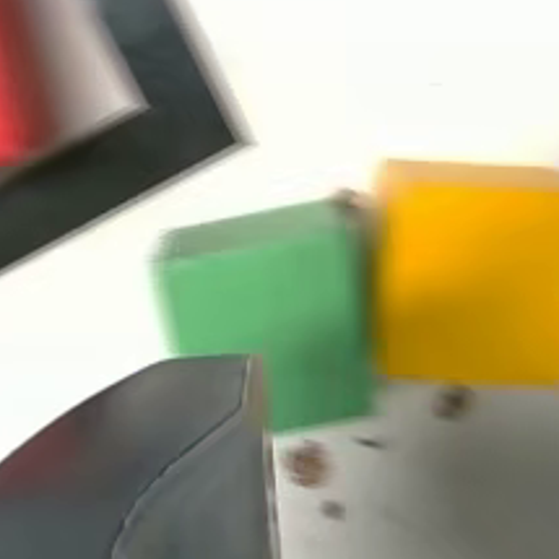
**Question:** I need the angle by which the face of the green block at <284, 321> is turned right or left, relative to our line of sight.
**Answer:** left by 1°

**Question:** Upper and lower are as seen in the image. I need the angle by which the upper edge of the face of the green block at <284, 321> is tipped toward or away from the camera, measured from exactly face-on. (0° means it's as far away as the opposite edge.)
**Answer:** toward by 16°

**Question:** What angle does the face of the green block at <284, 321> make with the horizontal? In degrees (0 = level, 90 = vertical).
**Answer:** 3°

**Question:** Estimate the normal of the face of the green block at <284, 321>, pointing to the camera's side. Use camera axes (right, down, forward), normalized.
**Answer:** (-0.02, 0.24, -0.97)

